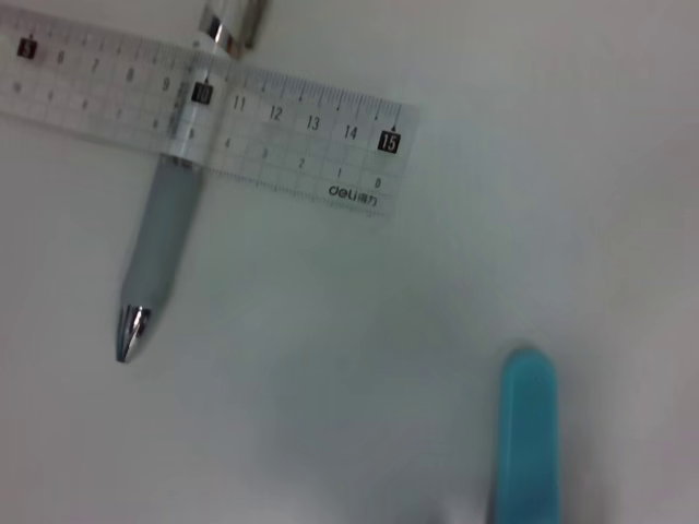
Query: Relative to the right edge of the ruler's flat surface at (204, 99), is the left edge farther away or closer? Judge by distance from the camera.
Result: Farther away
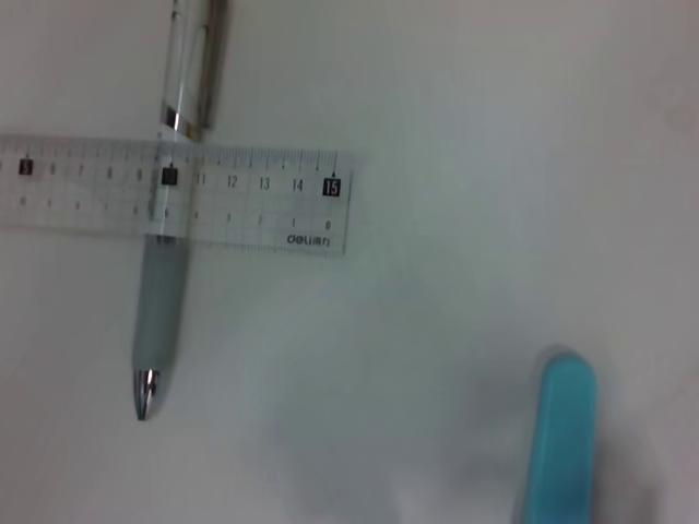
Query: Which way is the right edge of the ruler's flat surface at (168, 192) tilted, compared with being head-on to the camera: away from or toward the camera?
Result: Toward
